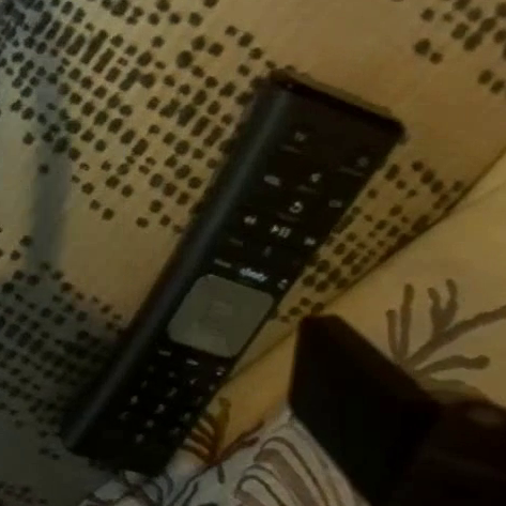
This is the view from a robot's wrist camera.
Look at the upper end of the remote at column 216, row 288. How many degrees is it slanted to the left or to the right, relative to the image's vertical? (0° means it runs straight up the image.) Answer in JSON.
{"direction": "right", "degrees": 32}

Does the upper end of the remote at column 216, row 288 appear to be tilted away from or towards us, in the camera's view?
Towards.

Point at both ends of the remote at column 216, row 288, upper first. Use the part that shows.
column 341, row 92 and column 101, row 470

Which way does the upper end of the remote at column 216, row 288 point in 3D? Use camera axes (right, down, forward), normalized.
x=0.49, y=-0.82, z=-0.31

